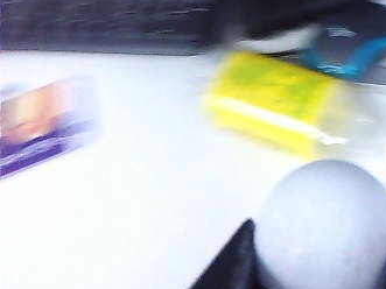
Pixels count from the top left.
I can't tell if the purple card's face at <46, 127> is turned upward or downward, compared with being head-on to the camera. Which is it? up
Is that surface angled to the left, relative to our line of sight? yes
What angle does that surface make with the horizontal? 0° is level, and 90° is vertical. 2°
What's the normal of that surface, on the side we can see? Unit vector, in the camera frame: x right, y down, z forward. (-0.31, -0.38, -0.87)
